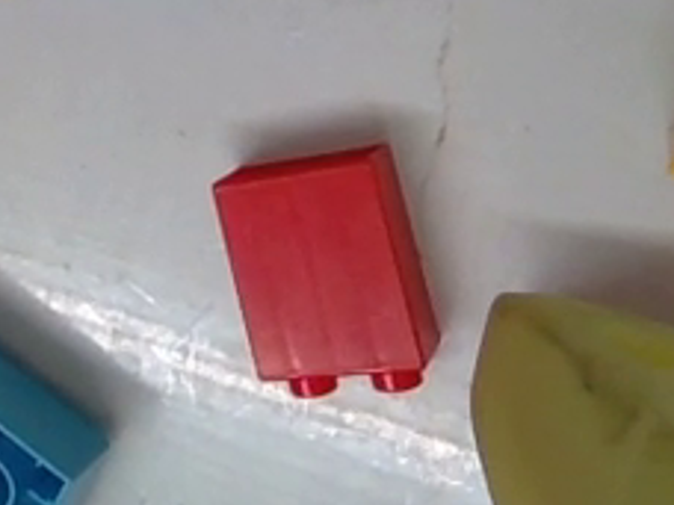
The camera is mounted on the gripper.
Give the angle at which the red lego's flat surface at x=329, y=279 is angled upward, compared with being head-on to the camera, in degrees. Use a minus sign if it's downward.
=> -17
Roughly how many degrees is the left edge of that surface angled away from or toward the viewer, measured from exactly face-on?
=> 16° away.
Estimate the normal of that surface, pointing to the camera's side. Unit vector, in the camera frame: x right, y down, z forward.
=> x=-0.25, y=0.26, z=-0.93
